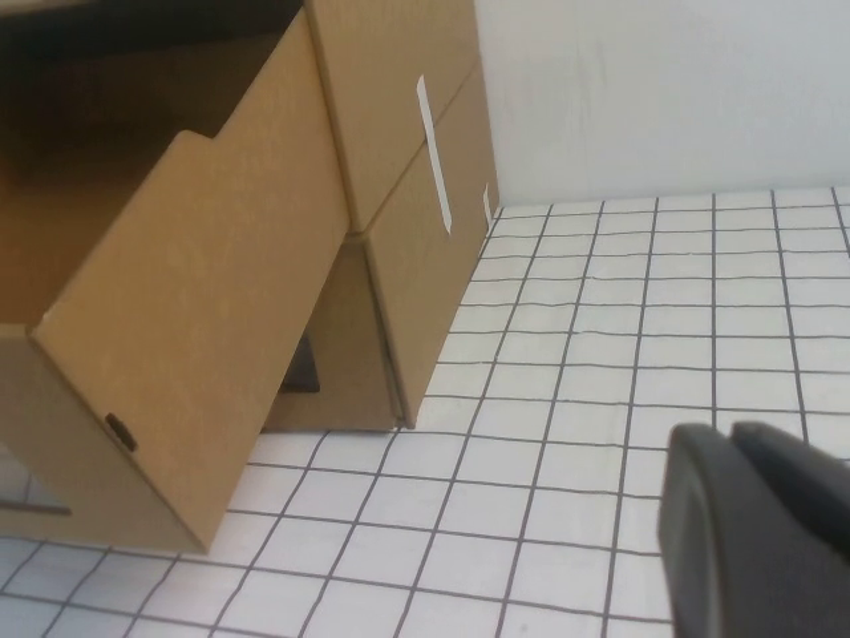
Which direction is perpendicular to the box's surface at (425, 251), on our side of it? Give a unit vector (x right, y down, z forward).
[0.96, -0.01, -0.29]
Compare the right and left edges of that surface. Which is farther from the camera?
Right
